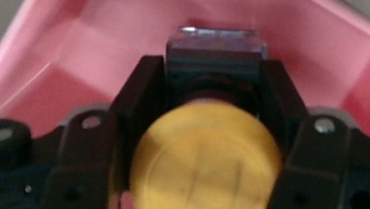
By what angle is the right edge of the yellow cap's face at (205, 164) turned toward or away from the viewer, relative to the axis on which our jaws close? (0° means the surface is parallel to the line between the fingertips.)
4° away.
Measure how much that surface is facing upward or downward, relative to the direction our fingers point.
13° up.
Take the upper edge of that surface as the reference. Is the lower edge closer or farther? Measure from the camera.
Farther.
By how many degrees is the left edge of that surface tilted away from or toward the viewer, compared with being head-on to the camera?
0°.
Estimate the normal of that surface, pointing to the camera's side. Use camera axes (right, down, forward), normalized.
x=-0.04, y=0.26, z=-0.97
